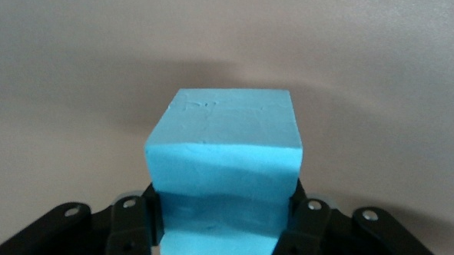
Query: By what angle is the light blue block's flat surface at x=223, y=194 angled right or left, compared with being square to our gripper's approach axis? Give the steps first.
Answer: Normal (right, down, forward): x=-0.09, y=0.49, z=-0.86
Fingers: x=0.07, y=-0.26, z=0.96
Result: 2° left
